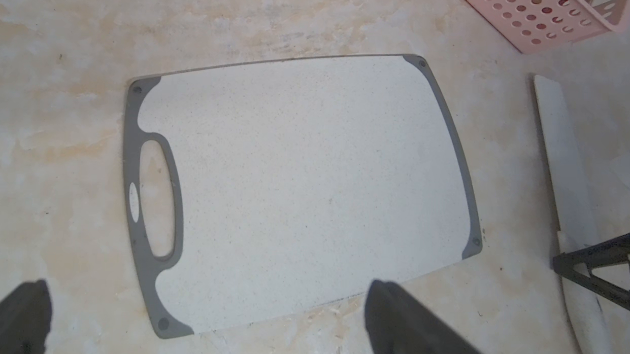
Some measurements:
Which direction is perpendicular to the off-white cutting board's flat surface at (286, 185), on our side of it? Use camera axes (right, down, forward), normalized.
[0.52, -0.07, -0.85]
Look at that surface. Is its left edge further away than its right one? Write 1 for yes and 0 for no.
0
